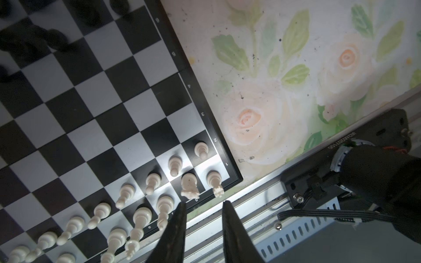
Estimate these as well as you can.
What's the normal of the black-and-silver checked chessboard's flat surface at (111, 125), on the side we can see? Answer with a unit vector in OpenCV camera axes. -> [0.16, 0.20, -0.97]
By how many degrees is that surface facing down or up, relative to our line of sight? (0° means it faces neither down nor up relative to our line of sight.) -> down by 11 degrees
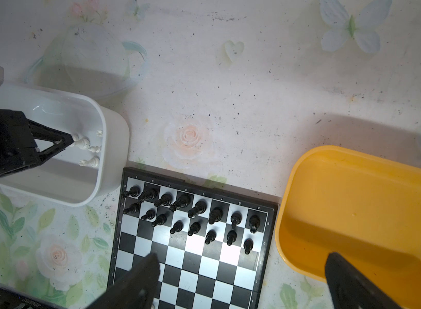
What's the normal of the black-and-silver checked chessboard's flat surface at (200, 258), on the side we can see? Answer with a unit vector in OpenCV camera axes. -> [-0.31, 0.00, -0.95]
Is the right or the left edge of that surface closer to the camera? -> right
